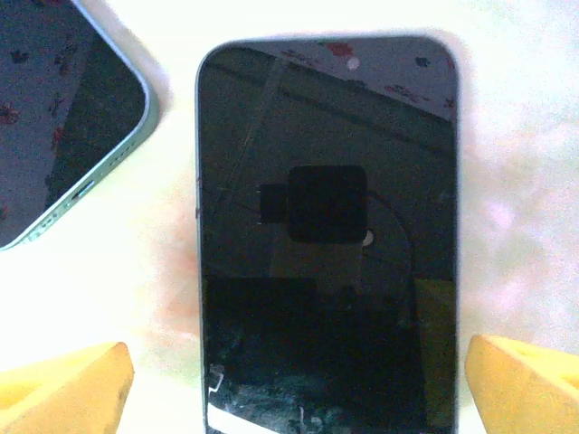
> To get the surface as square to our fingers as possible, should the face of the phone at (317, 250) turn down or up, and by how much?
Turn it 22 degrees down
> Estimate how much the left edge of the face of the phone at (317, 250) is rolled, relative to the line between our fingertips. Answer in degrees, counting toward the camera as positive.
-1
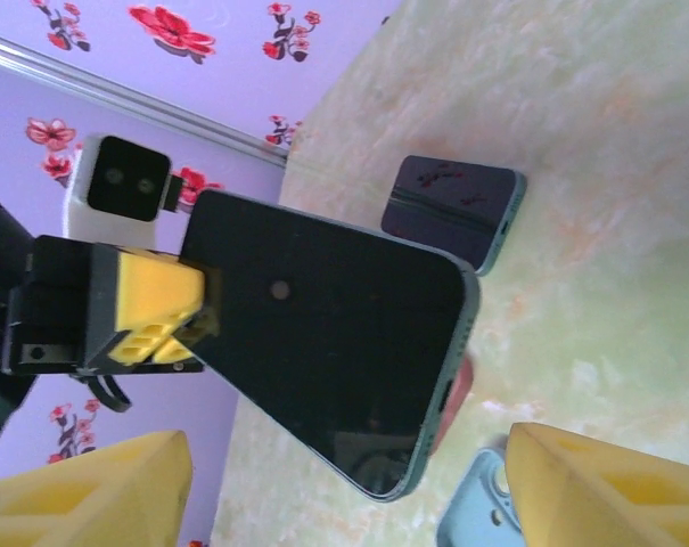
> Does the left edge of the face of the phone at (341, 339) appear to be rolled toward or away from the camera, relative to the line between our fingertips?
Away
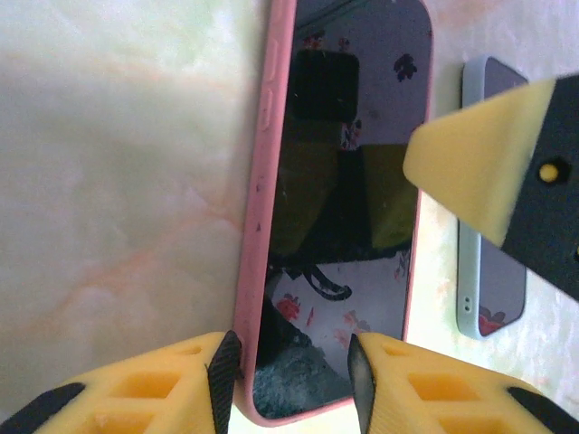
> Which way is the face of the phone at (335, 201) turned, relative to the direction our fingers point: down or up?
Up
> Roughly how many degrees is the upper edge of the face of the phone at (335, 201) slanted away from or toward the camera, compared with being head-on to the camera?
2 degrees toward
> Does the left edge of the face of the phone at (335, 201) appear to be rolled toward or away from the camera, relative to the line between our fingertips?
Toward
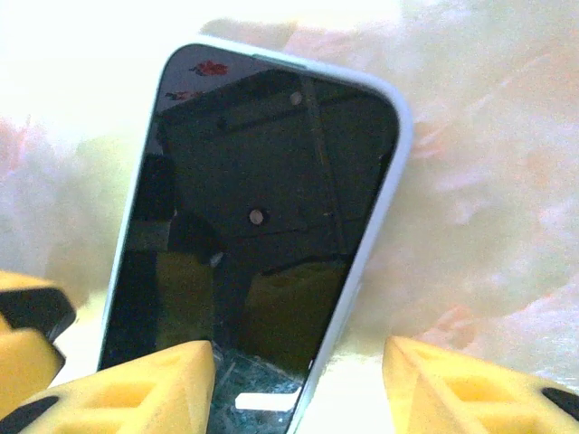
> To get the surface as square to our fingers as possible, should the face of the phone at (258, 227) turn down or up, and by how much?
Turn it 19 degrees down
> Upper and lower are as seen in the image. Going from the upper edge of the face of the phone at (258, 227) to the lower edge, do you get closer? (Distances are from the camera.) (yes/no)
No
